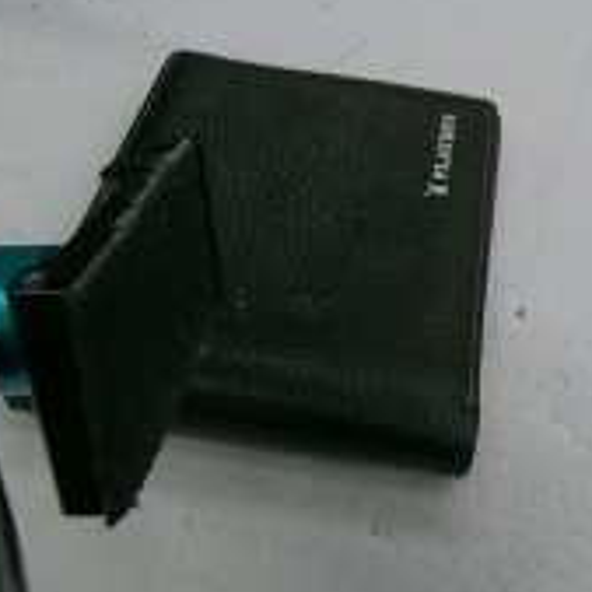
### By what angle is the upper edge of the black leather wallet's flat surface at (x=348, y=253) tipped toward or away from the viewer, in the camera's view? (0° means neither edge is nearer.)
Away from the viewer by 38°.

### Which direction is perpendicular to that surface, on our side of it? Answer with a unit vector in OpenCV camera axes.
(-0.05, -0.57, -0.82)

